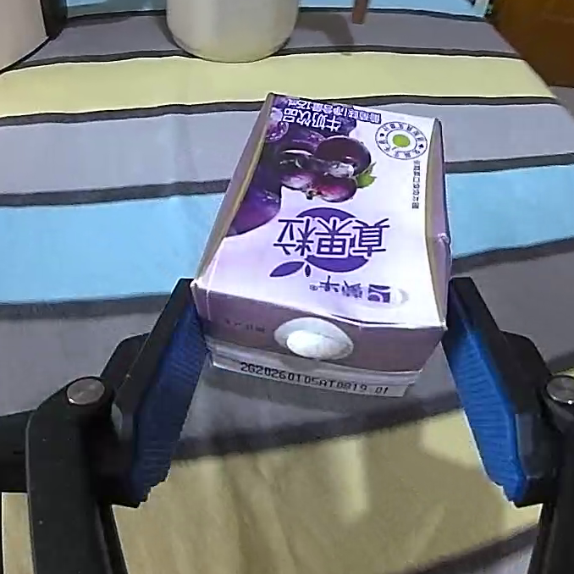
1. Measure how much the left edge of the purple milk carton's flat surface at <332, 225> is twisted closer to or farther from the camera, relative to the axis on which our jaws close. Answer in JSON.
{"direction": "closer", "degrees": 7}
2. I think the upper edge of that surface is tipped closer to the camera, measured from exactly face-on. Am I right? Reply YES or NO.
NO
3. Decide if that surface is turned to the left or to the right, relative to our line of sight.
Right
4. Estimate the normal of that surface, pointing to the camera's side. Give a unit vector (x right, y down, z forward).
[0.07, -0.55, -0.83]
